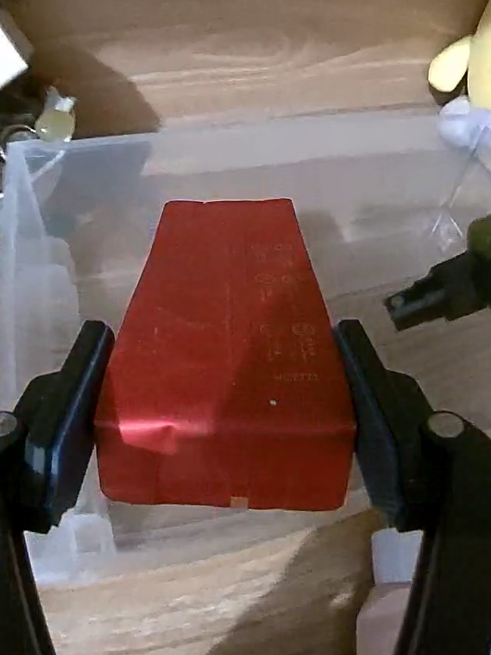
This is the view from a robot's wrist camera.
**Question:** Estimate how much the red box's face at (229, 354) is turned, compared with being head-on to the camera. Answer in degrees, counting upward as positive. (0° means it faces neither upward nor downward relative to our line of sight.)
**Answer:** 50

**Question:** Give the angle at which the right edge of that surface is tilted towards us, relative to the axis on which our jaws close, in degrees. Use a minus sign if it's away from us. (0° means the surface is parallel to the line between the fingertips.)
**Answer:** 0

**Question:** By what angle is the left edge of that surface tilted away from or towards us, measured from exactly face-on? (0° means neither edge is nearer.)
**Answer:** Towards us by 2 degrees

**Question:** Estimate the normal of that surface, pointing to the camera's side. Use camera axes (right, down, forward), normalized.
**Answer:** (0.04, -0.80, -0.60)

